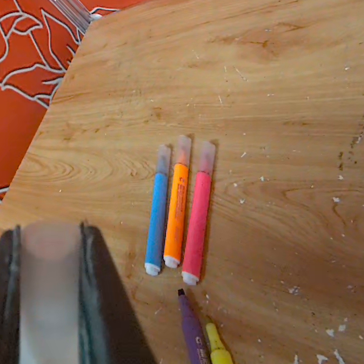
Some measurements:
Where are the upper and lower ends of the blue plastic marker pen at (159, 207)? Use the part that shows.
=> (165, 145) and (152, 275)
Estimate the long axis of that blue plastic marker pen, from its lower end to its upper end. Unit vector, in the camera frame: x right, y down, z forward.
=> (0.11, -0.86, 0.51)
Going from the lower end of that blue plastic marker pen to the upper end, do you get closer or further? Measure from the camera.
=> further
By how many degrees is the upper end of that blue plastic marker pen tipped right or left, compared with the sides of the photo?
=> 6 deg right
